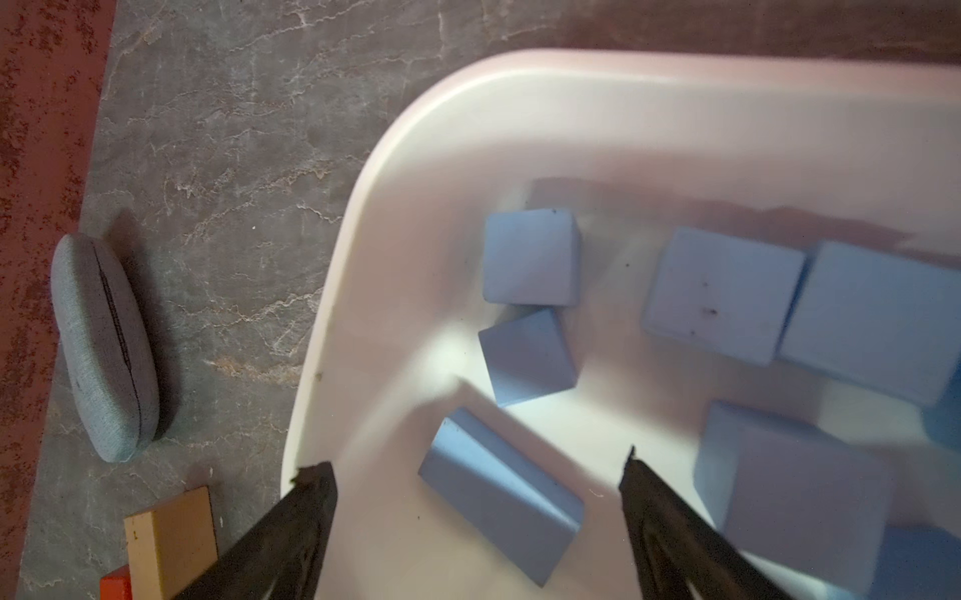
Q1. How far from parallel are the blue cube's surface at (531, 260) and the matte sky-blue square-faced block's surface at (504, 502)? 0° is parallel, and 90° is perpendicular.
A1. 2 degrees

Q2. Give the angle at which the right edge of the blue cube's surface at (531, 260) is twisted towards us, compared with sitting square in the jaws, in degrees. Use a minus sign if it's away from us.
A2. 23

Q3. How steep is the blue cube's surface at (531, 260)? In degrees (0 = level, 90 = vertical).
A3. 1 degree

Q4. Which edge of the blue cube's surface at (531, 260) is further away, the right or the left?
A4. the left edge

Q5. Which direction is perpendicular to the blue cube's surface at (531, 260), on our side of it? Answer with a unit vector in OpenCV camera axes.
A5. (-0.38, -0.03, -0.92)

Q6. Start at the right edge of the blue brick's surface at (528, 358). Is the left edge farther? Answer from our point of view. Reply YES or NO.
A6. YES

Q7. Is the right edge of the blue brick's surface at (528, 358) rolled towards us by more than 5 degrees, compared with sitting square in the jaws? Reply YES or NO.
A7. YES

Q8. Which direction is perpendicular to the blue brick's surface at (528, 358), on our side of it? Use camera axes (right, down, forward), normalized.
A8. (-0.38, -0.03, -0.93)

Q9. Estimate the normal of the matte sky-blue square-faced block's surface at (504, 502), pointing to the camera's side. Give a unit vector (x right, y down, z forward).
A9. (-0.35, -0.06, -0.93)

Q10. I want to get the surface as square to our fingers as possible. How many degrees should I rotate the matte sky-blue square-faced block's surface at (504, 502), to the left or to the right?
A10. turn it to the right by 25 degrees

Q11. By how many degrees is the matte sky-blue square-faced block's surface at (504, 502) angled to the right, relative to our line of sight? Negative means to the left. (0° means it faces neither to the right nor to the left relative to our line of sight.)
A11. -19

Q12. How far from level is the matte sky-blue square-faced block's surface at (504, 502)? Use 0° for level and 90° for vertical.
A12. 1 degree

